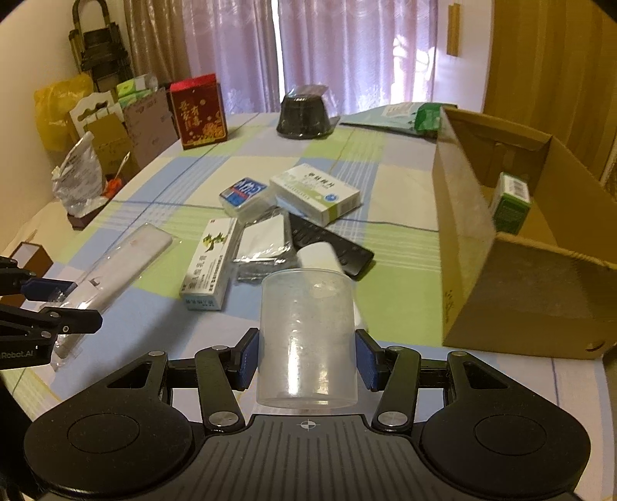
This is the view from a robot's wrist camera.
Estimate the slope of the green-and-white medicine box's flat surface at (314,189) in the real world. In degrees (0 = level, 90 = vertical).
2 degrees.

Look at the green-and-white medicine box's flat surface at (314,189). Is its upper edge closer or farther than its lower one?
Farther.

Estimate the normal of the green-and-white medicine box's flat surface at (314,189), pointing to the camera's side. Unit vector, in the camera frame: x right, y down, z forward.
(-0.06, -0.72, -0.70)

